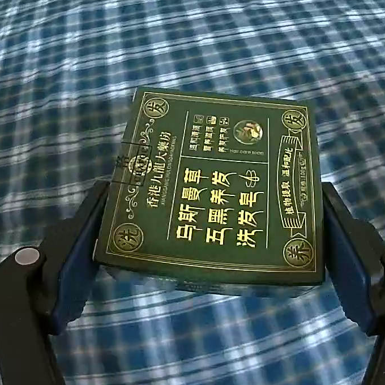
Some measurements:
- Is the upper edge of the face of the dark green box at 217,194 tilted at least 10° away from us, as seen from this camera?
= Yep.
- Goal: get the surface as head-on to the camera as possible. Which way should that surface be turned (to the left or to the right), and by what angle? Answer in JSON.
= {"turn": "left", "degrees": 3}
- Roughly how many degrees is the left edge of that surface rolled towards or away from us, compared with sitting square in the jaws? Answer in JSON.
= {"direction": "towards", "degrees": 2}
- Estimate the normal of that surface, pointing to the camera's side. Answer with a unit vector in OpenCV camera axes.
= (-0.01, -0.39, -0.92)
